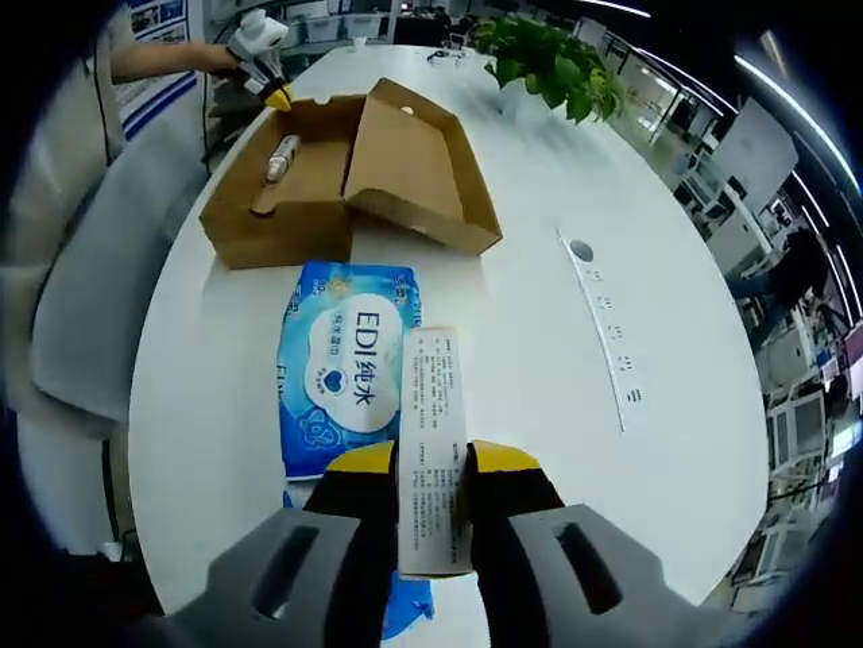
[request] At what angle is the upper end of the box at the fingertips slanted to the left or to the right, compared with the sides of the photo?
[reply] to the left by 1 degree
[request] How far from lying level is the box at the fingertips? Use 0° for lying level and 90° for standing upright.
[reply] 9 degrees
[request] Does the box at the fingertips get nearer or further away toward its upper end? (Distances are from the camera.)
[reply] further away
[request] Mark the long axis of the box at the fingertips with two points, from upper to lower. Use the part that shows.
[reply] 430,328 and 435,577
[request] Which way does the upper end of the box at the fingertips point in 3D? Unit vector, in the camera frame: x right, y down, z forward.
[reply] x=-0.02, y=-0.82, z=0.57
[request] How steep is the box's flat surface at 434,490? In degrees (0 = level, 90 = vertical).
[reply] 12 degrees
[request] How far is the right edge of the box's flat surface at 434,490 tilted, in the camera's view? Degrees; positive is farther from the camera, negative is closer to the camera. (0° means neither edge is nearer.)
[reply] 1
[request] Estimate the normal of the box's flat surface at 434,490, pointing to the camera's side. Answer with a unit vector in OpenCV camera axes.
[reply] x=0.01, y=-0.58, z=-0.81
